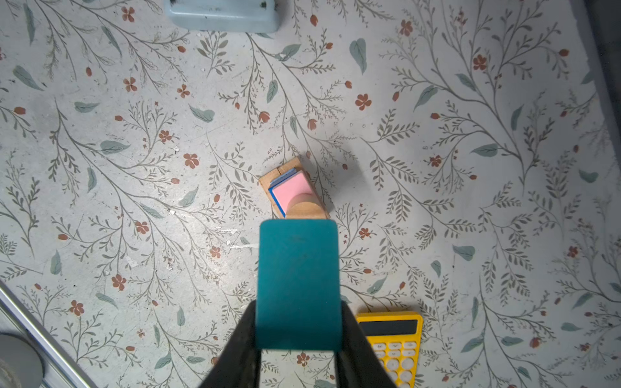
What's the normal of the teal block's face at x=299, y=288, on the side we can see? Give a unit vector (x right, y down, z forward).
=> [0.04, -0.21, -0.98]
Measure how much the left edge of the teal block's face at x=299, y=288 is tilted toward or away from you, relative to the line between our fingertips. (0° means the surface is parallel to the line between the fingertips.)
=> away from me by 1 degree
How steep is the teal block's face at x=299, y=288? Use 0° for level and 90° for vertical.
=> 23 degrees
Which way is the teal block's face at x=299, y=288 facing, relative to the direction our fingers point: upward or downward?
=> upward
